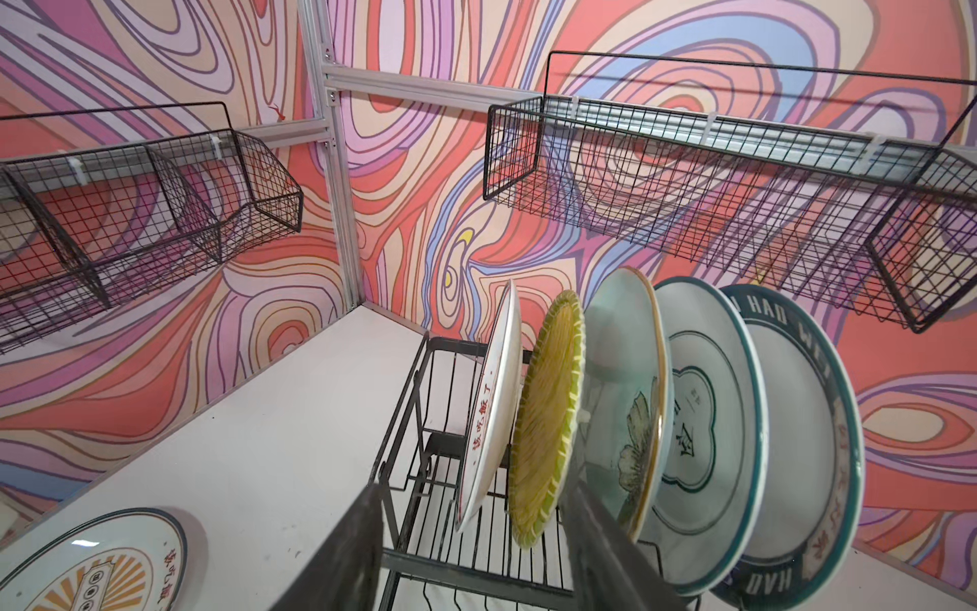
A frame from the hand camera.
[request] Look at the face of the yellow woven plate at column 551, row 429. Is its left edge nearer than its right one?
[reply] no
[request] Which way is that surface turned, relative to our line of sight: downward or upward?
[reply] up
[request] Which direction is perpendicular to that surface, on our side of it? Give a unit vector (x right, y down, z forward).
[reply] x=-0.96, y=-0.26, z=0.01
